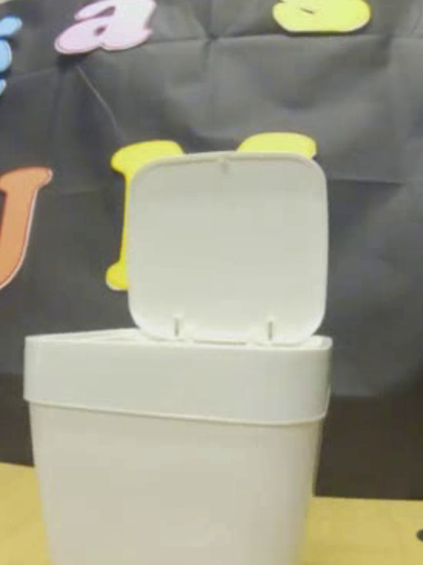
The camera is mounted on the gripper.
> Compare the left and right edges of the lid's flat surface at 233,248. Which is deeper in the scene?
left
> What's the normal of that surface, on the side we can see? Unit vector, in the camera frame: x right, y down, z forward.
[-0.25, 0.01, -0.97]
